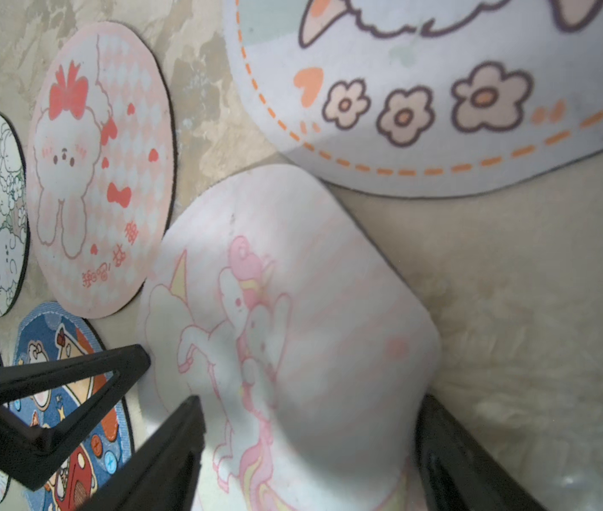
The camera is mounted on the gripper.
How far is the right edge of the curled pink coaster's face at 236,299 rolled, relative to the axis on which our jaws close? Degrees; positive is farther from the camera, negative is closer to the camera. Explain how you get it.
Normal (right, down, forward): (-0.58, -0.02, -0.81)
Line between the fingertips: (1.00, 0.01, -0.03)
Result: -34
